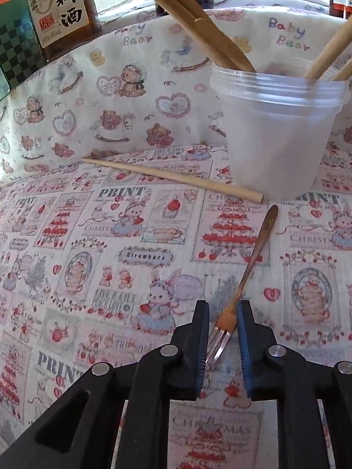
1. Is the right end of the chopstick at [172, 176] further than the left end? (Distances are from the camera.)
No.
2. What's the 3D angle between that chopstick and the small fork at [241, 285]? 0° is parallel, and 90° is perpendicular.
90°.
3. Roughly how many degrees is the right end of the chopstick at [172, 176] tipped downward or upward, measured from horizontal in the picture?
12° down.
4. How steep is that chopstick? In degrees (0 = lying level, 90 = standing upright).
0°.
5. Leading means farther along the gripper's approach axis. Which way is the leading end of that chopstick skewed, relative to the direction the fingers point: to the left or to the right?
Left.
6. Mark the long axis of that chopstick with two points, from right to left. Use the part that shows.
[263, 199] and [81, 160]
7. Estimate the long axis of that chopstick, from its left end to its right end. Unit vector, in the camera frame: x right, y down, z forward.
[0.83, 0.30, -0.46]
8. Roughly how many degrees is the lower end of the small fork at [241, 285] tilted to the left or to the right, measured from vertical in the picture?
24° left.
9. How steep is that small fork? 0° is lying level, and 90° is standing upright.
2°.
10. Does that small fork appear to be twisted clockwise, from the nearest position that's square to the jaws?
Yes.
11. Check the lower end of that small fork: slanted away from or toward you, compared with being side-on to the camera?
Toward.
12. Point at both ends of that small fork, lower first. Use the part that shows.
[205, 364] and [275, 205]
